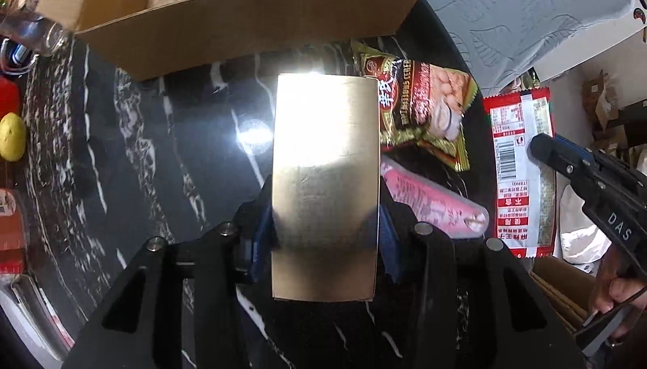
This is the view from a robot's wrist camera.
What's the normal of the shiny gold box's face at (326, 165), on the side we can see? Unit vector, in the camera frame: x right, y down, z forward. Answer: [0.02, 0.06, -1.00]
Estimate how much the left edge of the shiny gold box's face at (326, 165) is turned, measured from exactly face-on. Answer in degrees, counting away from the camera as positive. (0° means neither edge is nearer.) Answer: -2
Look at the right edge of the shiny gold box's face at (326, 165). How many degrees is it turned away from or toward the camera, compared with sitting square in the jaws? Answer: 0°
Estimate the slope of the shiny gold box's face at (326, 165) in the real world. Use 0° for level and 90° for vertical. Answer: 6°
